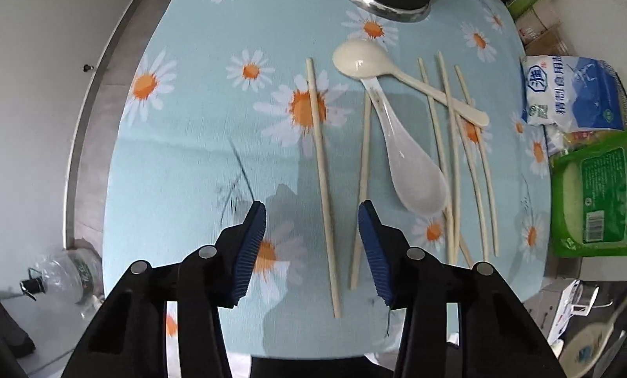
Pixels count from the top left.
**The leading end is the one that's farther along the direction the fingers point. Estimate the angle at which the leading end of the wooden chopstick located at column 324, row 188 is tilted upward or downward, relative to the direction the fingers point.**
Upward by 63°

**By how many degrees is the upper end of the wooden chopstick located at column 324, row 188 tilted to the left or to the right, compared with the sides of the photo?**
To the left by 6°

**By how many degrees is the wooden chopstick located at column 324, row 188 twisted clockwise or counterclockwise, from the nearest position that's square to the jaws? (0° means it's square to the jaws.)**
Counterclockwise by 7°

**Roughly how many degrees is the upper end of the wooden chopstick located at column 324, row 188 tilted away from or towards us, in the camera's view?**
Away from us by 2°

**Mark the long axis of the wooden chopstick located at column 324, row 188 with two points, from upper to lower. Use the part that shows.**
column 309, row 57 and column 337, row 318

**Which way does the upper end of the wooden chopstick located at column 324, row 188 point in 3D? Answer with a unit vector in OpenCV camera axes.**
(-0.10, -0.99, 0.03)

